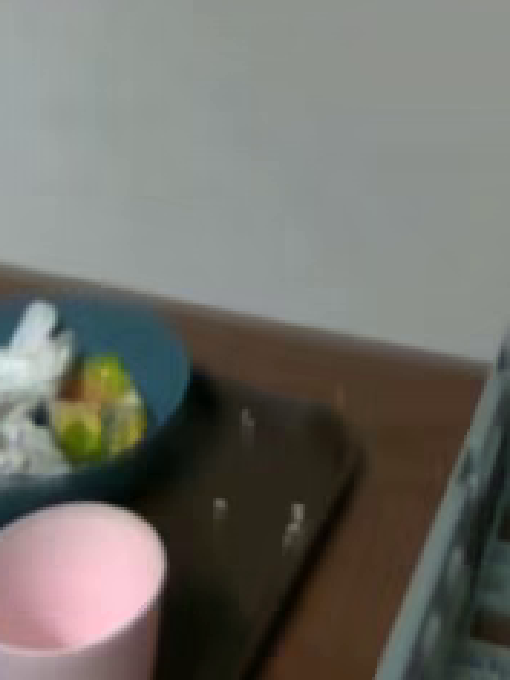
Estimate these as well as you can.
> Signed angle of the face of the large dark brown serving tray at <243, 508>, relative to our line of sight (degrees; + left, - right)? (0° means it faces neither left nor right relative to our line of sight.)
0
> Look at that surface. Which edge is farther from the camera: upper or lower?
Upper.
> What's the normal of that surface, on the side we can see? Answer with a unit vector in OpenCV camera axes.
(0.01, -0.85, -0.53)
